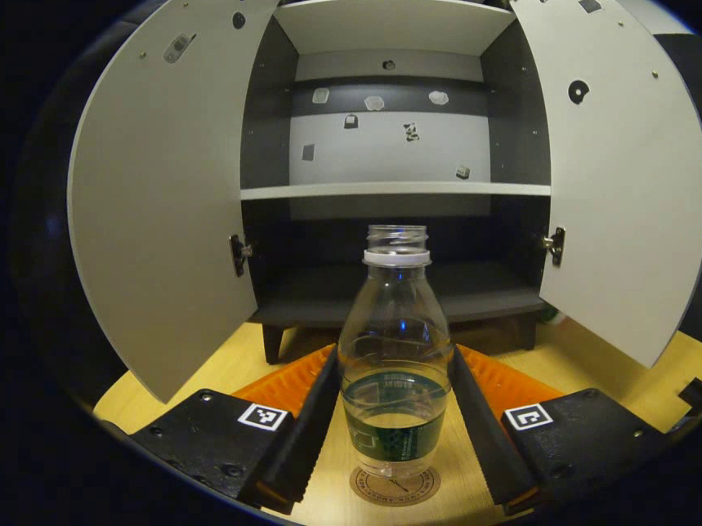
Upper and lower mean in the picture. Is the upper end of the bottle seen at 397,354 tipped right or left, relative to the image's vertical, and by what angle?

Left by 3 deg.

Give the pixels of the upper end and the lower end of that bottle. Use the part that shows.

391,225 and 404,478

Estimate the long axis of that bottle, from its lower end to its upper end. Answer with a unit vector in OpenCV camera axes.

(-0.03, -1.00, -0.01)

